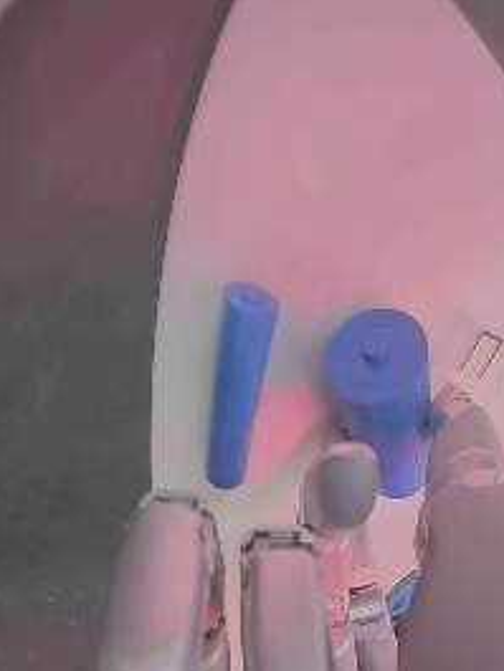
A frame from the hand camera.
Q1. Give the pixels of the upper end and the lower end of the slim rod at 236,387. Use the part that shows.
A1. 253,285 and 224,488

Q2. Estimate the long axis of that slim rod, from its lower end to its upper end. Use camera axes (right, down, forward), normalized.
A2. (0.19, -0.88, -0.44)

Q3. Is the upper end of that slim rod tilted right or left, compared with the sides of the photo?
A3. Right.

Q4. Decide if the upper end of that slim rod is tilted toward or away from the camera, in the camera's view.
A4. Toward.

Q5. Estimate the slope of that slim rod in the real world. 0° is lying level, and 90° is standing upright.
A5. 1°.

